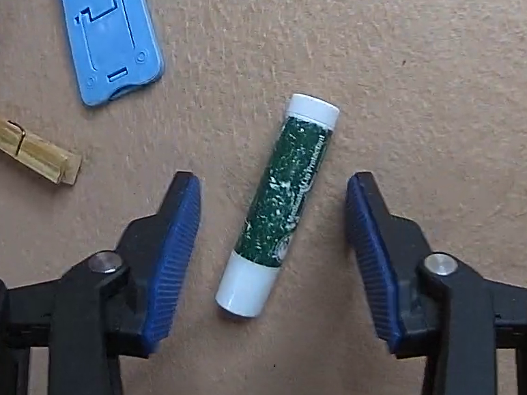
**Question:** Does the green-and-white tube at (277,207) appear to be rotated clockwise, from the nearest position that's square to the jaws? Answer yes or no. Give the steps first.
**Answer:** Ends: upper (319,99); lower (233,313)
Axis, lower to upper (right, down, forward): x=0.37, y=-0.92, z=-0.11
Fingers: x=0.02, y=-0.52, z=0.85
Result: Yes.

